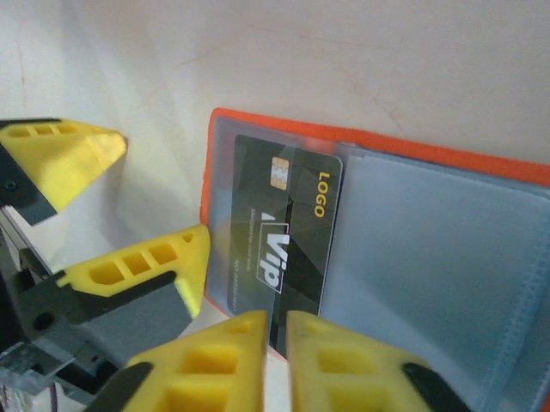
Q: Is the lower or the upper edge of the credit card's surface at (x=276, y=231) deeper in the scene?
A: the lower edge
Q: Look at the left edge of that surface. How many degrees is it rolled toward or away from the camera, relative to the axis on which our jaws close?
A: 42° away from the camera
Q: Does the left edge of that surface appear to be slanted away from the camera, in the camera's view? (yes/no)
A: yes
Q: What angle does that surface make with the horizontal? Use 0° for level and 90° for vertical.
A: 2°
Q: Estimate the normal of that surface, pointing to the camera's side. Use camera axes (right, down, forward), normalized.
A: (-0.67, 0.14, -0.73)
